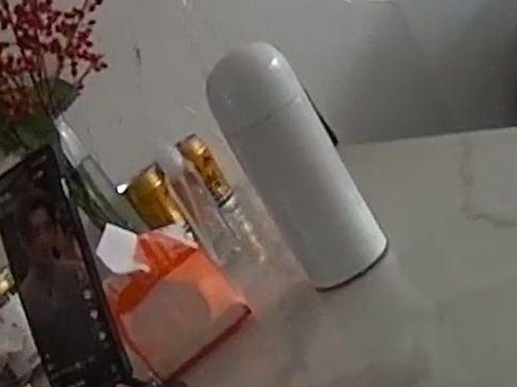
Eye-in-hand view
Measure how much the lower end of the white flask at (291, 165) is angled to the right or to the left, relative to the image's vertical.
To the right by 29 deg.
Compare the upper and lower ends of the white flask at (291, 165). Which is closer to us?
The upper end.
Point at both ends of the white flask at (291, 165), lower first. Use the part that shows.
(357, 277) and (229, 52)
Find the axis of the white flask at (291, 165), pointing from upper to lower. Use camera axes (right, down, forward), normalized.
x=0.52, y=0.84, z=0.18
